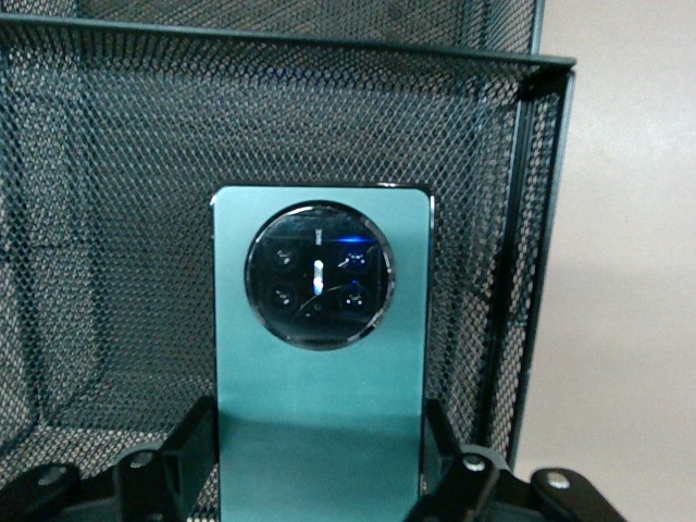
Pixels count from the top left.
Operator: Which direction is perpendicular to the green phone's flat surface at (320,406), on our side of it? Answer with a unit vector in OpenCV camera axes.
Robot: x=-0.04, y=0.15, z=-0.99
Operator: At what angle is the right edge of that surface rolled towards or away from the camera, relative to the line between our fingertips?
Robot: 3° towards the camera
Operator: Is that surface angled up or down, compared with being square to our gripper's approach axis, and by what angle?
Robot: 2° down
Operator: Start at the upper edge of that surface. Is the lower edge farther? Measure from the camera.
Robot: yep
